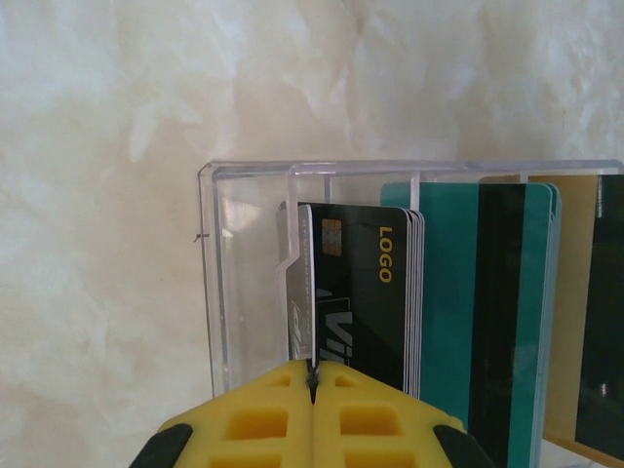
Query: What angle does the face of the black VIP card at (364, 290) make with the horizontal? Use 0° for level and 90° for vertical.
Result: 65°.
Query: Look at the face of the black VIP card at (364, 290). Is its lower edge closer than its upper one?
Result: No.
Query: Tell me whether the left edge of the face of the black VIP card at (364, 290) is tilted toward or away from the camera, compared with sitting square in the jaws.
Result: Away from the camera.
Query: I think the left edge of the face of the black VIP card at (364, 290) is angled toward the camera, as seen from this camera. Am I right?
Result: No.
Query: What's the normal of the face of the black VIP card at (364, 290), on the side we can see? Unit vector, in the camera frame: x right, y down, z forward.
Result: (-0.69, 0.08, -0.72)
